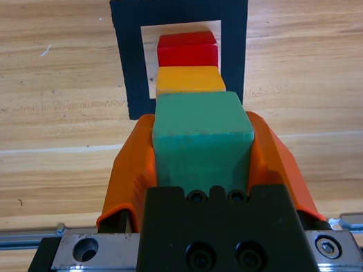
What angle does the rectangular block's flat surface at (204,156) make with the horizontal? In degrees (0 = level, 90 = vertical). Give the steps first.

Normal (right, down, forward): (0.04, 0.52, -0.85)
Up: (0.01, 0.56, -0.83)
Result: 4 degrees

